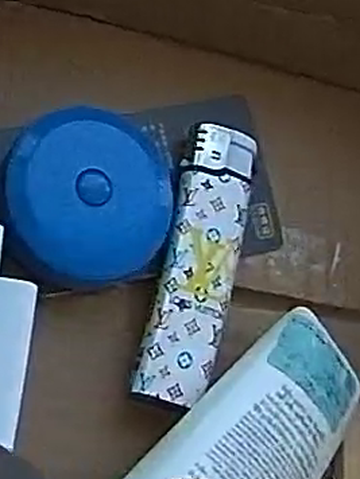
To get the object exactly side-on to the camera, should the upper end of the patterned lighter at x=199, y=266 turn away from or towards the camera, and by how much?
Turn it 21° towards the camera.
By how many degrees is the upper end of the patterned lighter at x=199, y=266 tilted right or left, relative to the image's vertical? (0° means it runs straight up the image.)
12° right.
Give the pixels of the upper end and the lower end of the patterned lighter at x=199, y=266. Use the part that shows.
x=225, y=125 and x=163, y=406
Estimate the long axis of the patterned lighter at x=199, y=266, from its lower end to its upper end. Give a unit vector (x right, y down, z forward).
x=0.19, y=-0.91, z=0.37
